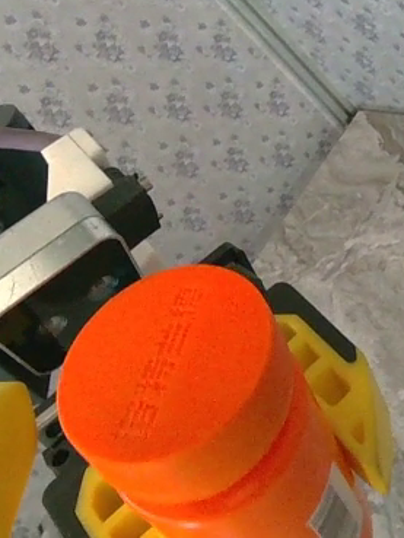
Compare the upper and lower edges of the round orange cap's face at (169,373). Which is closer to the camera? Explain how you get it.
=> Normal (right, down, forward): (-0.29, -0.65, -0.70)
Result: the lower edge
